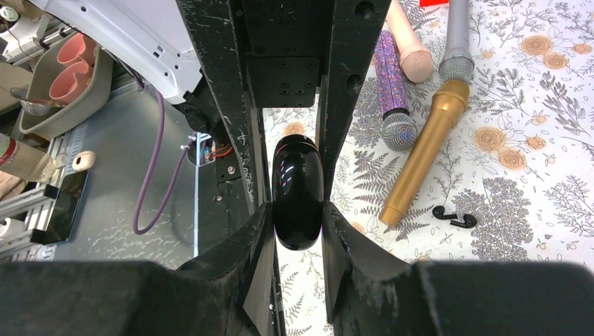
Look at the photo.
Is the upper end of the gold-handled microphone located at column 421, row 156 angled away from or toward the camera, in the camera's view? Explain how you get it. Ends: upper column 461, row 81; lower column 385, row 223
Axis, lower to upper (right, down, forward): x=0.52, y=-0.84, z=0.15
Result: Away
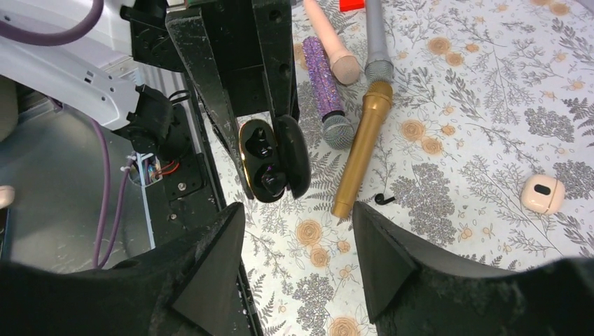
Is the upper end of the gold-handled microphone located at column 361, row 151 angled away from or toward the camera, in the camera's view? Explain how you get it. Ends: upper column 384, row 81; lower column 339, row 217
Axis, lower to upper (right, down, forward): x=0.35, y=-0.91, z=0.23
Result: Away
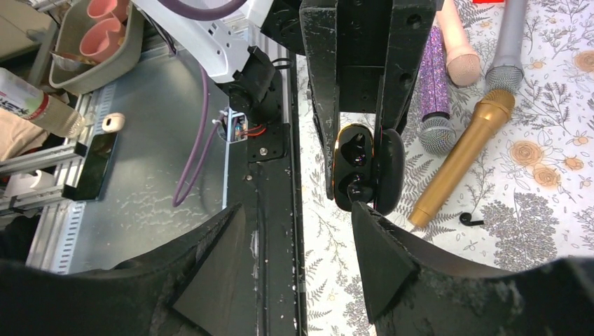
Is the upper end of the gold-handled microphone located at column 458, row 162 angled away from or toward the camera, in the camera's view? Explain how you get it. Ends: upper column 507, row 91; lower column 414, row 225
Axis, lower to upper (right, down, forward): x=0.60, y=-0.80, z=0.08
Result: Away
